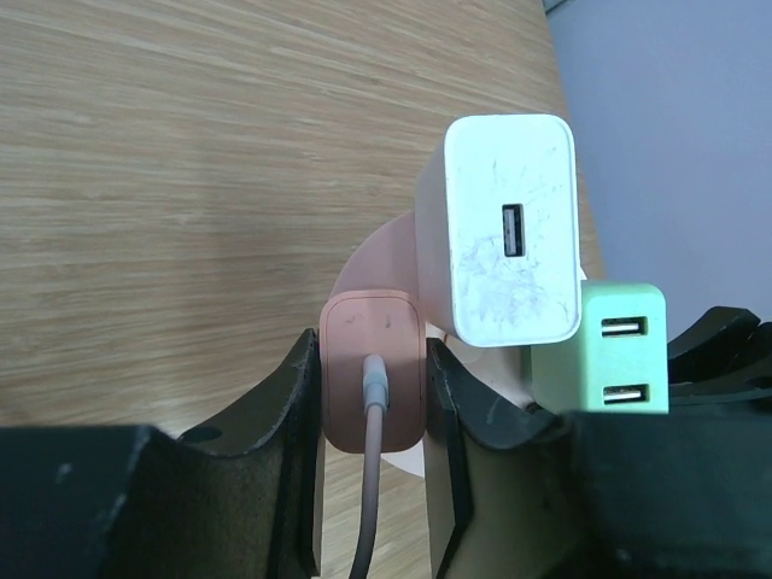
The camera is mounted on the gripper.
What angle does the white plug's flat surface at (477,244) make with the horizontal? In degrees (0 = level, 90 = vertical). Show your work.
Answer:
Normal (right, down, forward): x=0.05, y=0.03, z=-1.00
Up: x=0.63, y=-0.18, z=-0.75
Result: 39°.
